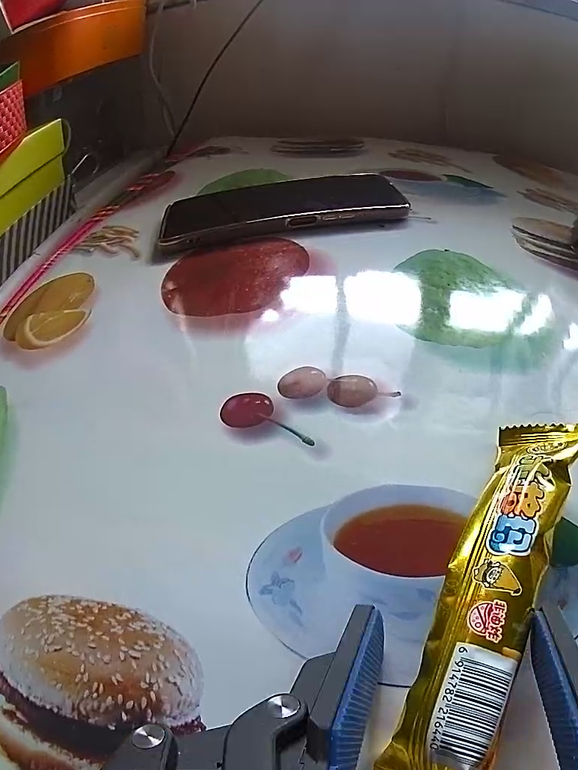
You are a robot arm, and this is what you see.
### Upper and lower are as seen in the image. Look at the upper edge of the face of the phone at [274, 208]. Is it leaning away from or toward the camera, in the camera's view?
away

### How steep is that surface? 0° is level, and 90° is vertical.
1°

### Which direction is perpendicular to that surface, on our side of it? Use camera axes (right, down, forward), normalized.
x=-0.09, y=-0.69, z=-0.72

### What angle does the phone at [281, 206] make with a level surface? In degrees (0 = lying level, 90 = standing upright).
1°

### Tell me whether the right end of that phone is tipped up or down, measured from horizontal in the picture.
up

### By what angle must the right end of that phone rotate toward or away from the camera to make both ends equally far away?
turn it 6° toward the camera

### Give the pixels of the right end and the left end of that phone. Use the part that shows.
[410, 195] and [154, 234]

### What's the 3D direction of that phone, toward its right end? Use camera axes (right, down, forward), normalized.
x=0.98, y=-0.20, z=0.06

